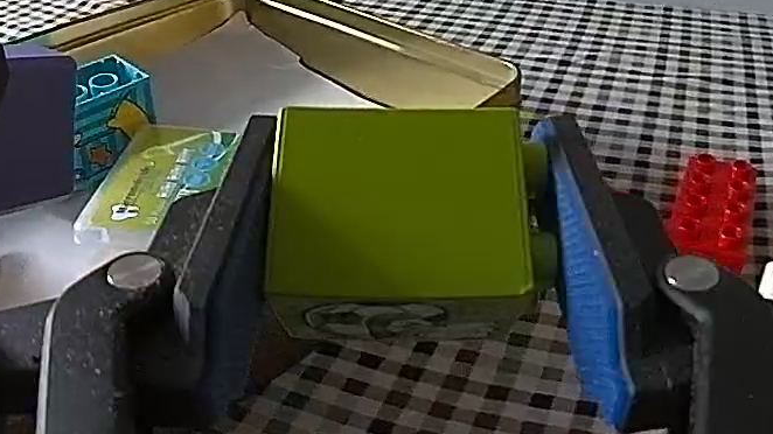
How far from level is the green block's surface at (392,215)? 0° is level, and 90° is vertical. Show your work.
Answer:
Normal (right, down, forward): x=-0.07, y=-0.32, z=-0.95
Up: x=-0.02, y=-0.78, z=-0.62
Result: 33°
